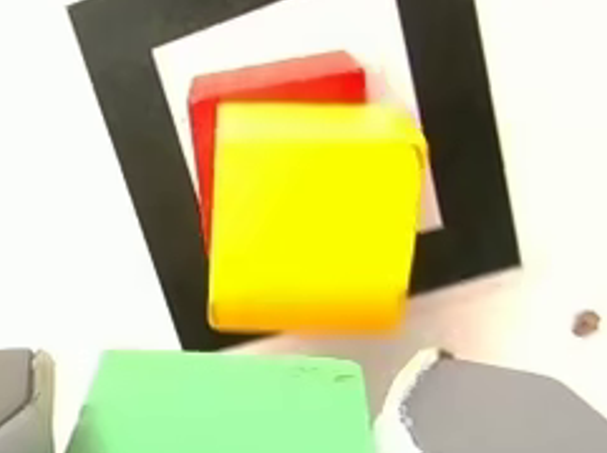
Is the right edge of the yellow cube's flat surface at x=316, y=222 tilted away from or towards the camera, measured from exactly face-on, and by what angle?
Away from the camera by 5°.
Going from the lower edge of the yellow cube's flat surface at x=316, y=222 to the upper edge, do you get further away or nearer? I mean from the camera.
Nearer.
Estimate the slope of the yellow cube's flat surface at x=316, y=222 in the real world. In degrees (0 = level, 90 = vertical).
1°.
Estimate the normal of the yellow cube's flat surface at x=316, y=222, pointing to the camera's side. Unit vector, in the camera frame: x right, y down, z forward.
x=0.07, y=0.28, z=-0.96
